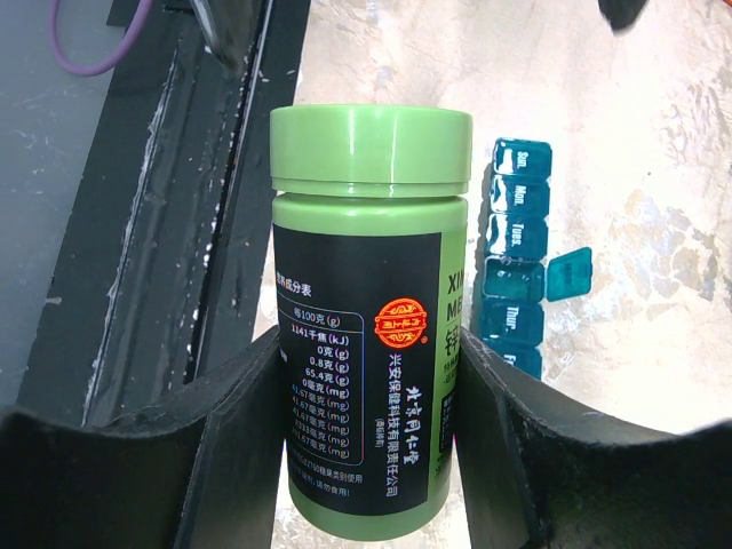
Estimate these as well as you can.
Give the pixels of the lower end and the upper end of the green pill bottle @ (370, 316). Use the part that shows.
(362, 540) and (378, 105)
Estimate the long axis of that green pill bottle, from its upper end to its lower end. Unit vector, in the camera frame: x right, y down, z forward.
x=-0.03, y=0.97, z=0.24
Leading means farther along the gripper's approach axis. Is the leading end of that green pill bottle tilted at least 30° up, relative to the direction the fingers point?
Yep.
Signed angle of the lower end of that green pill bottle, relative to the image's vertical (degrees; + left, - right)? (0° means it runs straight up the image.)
2
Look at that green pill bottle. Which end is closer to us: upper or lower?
Upper.
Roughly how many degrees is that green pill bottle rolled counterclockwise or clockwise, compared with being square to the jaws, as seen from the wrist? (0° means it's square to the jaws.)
3° clockwise.
